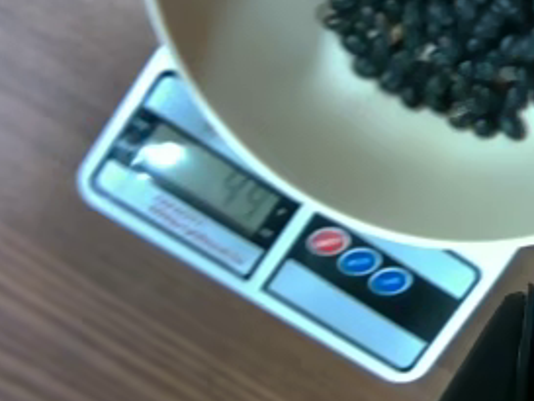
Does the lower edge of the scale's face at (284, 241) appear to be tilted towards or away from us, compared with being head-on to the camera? Away from us
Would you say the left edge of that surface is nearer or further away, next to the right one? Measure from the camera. Further away
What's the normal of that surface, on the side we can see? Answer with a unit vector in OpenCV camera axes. x=-0.34, y=0.32, z=-0.89
